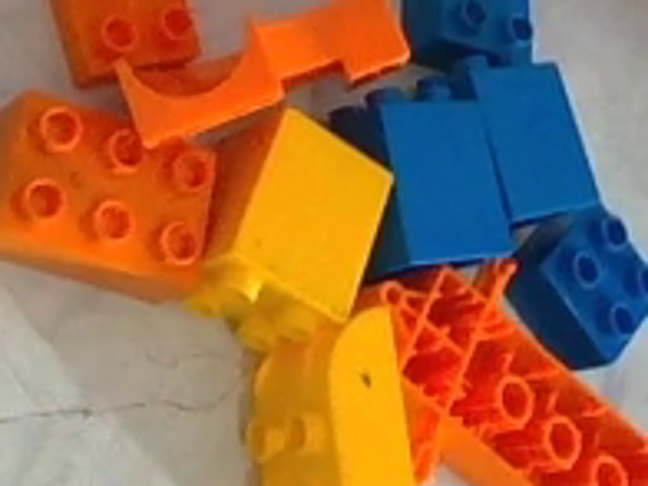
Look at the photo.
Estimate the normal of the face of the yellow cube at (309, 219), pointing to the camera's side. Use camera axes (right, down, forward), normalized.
x=0.54, y=-0.19, z=-0.82
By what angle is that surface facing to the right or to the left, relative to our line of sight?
33° right.
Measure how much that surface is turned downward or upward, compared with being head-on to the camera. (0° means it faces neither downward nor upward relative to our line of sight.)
14° up.
